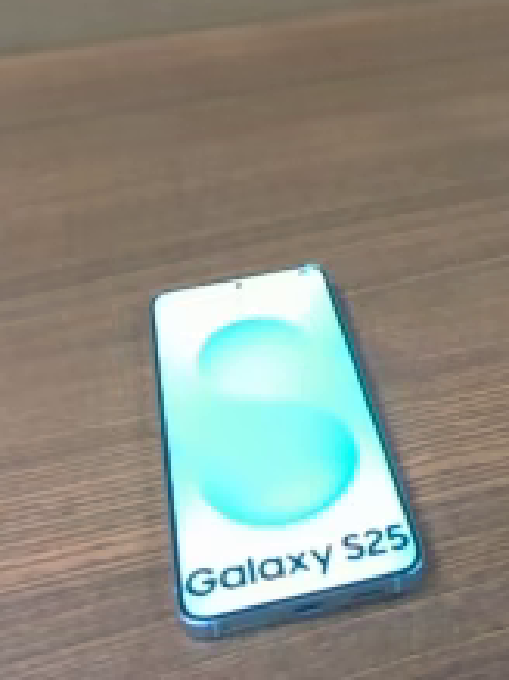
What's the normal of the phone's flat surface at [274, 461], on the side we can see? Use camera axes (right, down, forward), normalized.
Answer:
x=-0.11, y=-0.75, z=-0.66
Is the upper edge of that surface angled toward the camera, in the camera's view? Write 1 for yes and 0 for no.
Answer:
0
